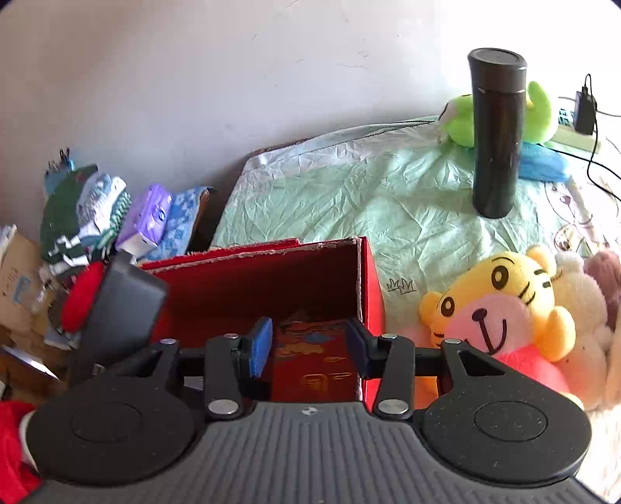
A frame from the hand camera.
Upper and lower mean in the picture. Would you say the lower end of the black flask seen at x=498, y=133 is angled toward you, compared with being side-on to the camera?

Nope.

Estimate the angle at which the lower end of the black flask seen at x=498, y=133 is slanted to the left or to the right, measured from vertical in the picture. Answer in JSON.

{"direction": "left", "degrees": 3}

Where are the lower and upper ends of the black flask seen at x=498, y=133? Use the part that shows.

x=488, y=217 and x=497, y=48

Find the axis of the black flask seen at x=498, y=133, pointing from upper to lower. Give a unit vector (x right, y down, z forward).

(0.35, 0.56, 0.75)

